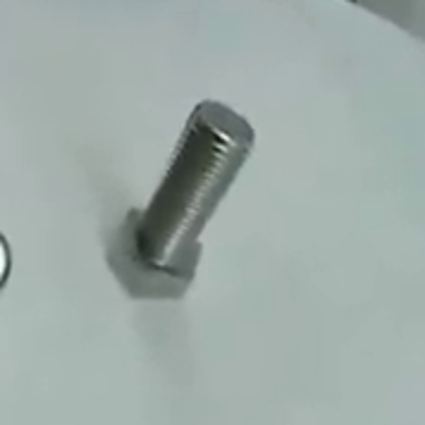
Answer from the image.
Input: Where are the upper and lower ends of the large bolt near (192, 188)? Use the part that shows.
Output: (230, 109) and (150, 267)
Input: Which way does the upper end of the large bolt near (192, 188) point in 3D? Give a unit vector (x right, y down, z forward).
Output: (0.42, -0.66, -0.62)
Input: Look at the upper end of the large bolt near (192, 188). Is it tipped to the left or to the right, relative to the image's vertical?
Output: right
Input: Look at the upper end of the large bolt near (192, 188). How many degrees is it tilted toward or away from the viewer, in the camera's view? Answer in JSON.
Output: {"direction": "toward", "degrees": 39}
